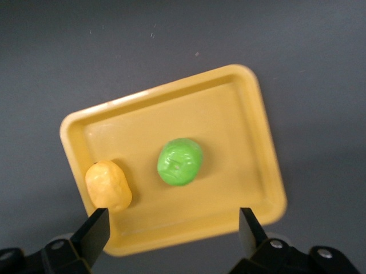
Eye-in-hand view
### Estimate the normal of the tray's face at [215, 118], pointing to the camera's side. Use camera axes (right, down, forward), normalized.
x=-0.07, y=0.13, z=-0.99

